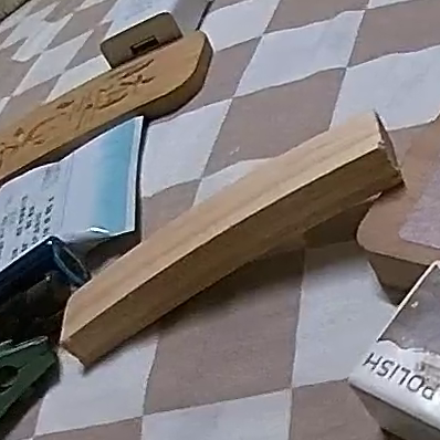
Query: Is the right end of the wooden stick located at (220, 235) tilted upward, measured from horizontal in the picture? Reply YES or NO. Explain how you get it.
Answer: Ends: right (388, 140); left (64, 348)
Result: YES
